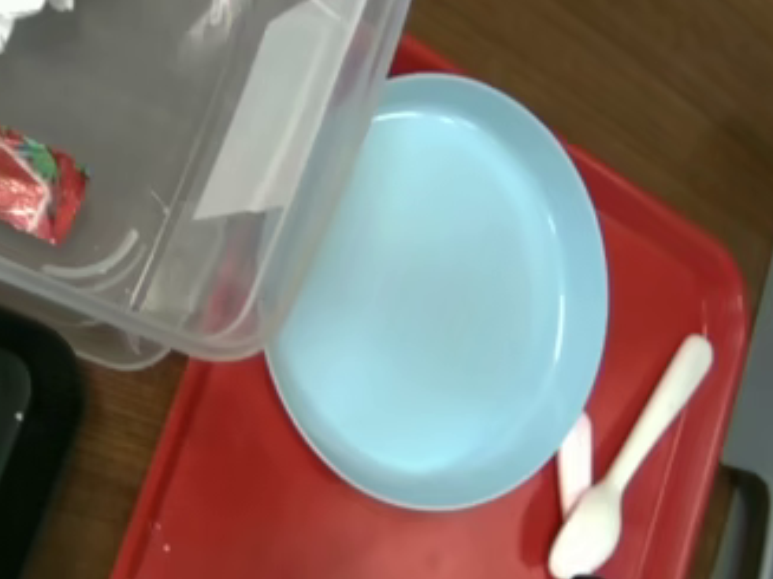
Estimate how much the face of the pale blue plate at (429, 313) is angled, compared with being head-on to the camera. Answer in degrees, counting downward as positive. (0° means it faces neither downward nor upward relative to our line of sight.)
-1
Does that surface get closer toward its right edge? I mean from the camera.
No
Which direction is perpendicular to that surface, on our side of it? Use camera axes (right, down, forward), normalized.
(0.58, -0.04, -0.81)
